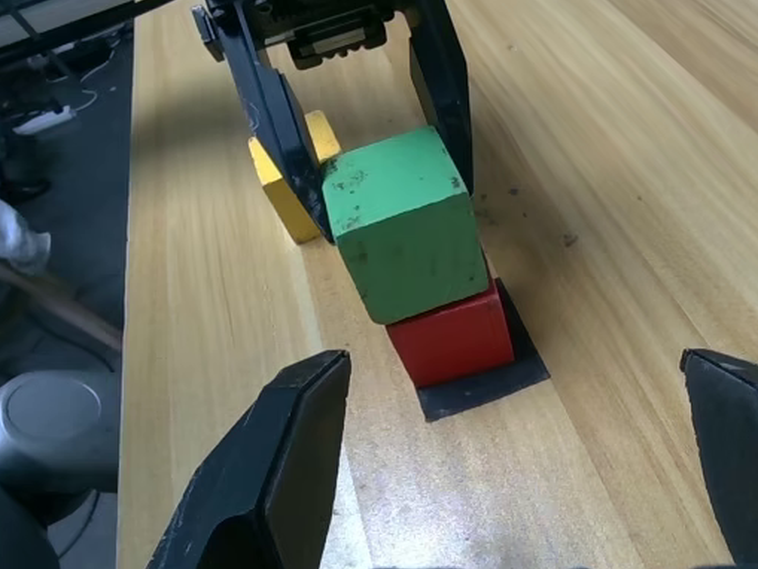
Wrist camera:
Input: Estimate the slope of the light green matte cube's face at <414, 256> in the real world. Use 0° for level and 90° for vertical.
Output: 84°.
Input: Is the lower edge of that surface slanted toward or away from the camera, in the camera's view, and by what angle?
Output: Away from the camera by 37°.
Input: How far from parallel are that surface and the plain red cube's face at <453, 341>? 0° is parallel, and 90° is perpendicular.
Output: 2°.
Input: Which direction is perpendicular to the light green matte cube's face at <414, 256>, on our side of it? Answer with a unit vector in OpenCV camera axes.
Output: x=0.12, y=0.63, z=-0.77
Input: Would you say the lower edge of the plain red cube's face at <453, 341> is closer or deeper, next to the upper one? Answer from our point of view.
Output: Deeper.
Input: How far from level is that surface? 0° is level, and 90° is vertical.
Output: 86°.
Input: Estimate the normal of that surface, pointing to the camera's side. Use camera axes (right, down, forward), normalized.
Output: x=0.12, y=0.65, z=-0.75
